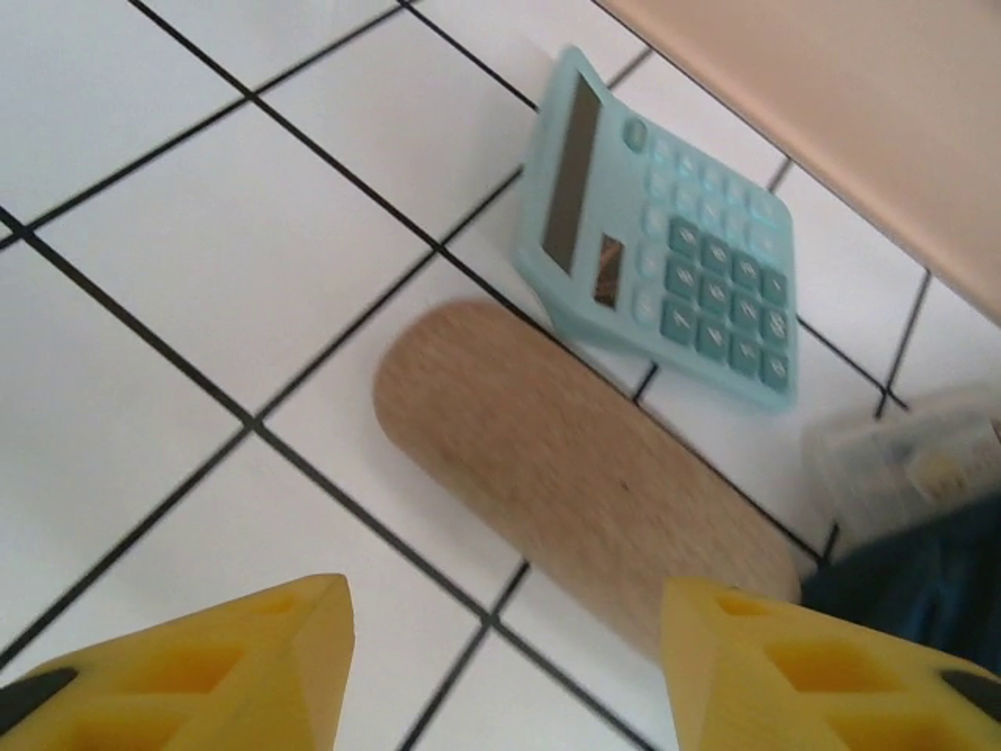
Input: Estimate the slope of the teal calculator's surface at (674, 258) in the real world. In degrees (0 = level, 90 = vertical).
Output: 8°
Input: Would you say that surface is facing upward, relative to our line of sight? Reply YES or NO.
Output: YES
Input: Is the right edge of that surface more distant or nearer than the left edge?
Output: more distant
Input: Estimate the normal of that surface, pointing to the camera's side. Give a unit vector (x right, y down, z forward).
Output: [0.43, -0.33, -0.84]
